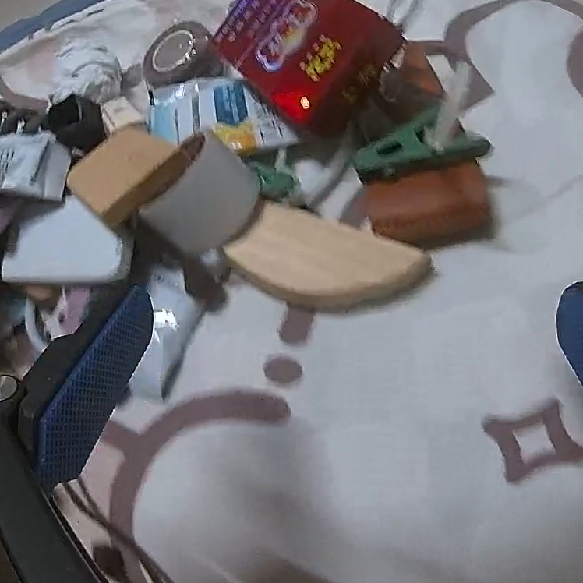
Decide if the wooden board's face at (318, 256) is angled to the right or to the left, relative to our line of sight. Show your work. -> Normal (right, down, forward): (-0.21, -0.37, -0.91)
Result: Left
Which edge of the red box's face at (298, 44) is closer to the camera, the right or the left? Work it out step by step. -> Normal (right, down, forward): (-0.60, -0.02, -0.80)
Result: Right
